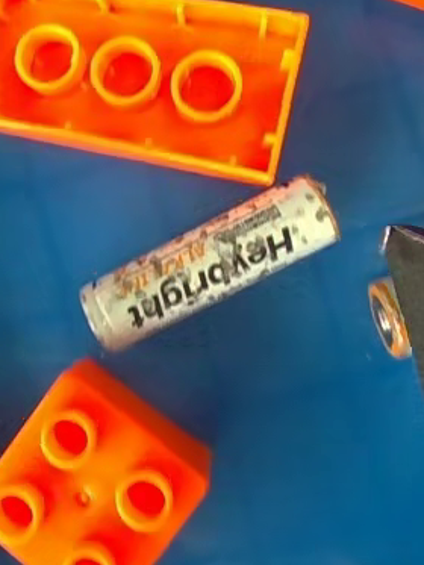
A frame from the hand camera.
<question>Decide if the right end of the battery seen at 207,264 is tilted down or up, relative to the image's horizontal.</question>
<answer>Up.</answer>
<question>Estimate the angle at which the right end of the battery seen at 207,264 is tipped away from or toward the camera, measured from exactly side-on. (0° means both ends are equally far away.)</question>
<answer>0 degrees.</answer>
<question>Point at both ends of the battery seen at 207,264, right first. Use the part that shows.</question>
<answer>329,199 and 89,326</answer>
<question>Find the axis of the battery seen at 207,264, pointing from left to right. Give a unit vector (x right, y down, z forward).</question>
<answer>[0.88, -0.47, -0.01]</answer>
